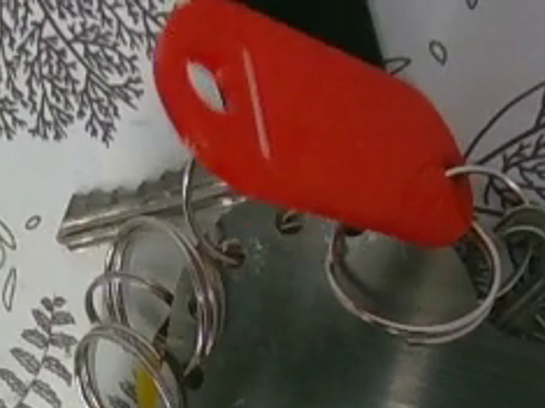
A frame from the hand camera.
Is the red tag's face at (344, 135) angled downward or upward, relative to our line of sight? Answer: up
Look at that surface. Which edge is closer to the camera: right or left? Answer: left
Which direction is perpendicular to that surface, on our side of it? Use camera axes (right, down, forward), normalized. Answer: x=0.55, y=-0.36, z=-0.75
